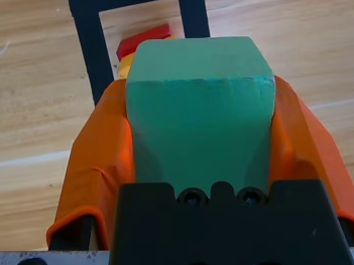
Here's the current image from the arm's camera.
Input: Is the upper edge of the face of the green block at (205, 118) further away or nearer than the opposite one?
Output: Nearer.
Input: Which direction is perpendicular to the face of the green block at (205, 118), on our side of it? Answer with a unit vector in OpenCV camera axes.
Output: (0.00, 0.49, -0.87)
